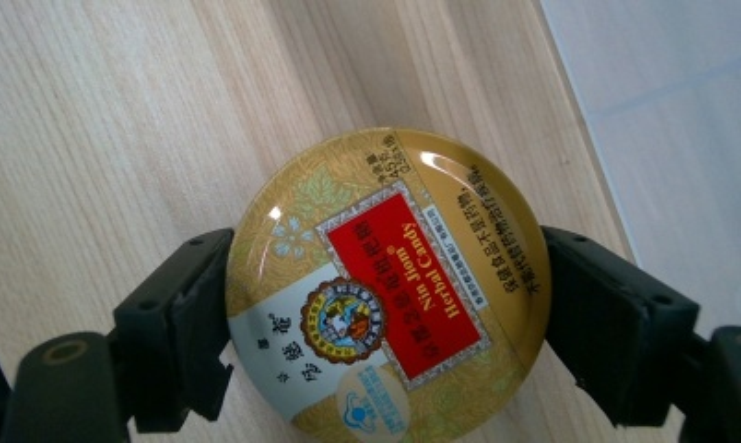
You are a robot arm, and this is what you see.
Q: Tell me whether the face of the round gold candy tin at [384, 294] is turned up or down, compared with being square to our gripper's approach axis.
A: Up
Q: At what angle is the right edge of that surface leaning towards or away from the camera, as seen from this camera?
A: Away by 7 degrees
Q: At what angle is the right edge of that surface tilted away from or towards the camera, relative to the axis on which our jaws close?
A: Away by 1 degree
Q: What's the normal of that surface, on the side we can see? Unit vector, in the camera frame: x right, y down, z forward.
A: [0.08, 0.05, -1.00]
